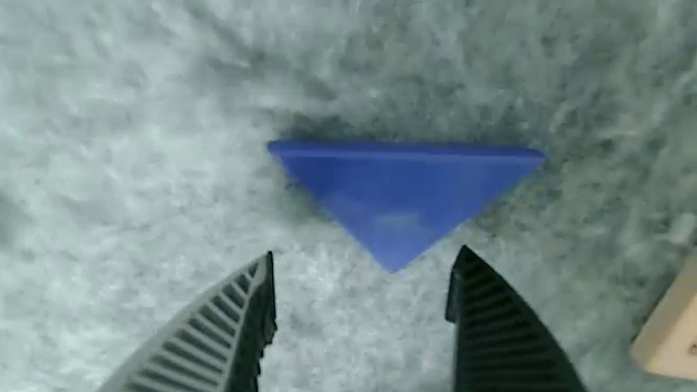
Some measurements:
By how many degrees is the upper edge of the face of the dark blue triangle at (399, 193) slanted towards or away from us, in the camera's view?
towards by 28°
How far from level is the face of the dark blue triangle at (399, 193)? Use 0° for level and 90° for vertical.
4°
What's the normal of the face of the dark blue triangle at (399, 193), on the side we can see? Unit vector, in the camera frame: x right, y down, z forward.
x=0.03, y=0.47, z=-0.88
